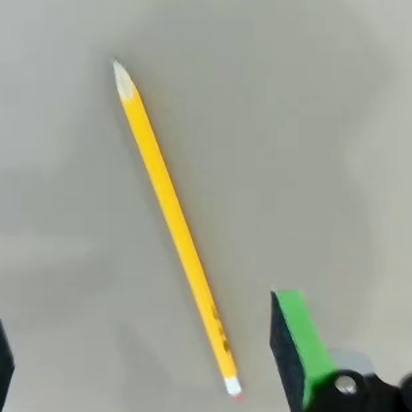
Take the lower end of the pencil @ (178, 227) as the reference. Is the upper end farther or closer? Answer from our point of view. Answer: Closer.
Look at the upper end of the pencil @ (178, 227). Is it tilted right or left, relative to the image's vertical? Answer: Left.
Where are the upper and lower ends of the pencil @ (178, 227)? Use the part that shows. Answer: (115, 60) and (238, 396)
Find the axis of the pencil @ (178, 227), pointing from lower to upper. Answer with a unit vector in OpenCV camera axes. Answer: (-0.29, -0.86, -0.41)
